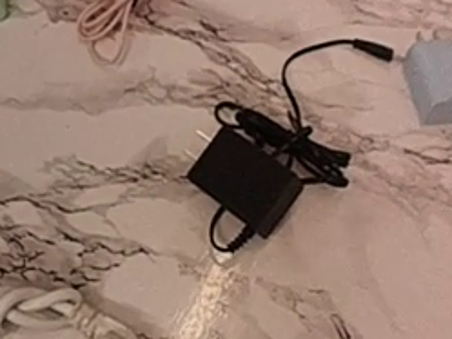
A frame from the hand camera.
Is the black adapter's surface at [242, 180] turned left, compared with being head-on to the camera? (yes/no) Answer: Yes.
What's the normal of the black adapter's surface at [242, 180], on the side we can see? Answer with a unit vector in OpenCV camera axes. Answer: (-0.28, -0.18, -0.94)
